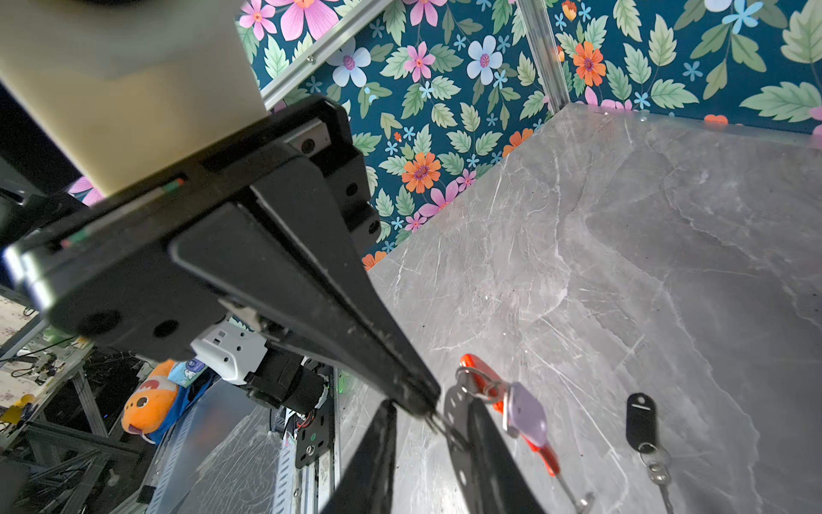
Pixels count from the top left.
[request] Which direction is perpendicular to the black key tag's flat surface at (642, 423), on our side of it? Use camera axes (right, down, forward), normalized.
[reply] (-0.53, -0.66, -0.53)
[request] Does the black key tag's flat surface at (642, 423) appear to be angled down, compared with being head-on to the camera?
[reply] no
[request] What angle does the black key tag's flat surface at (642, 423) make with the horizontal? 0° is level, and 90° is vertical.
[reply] 3 degrees
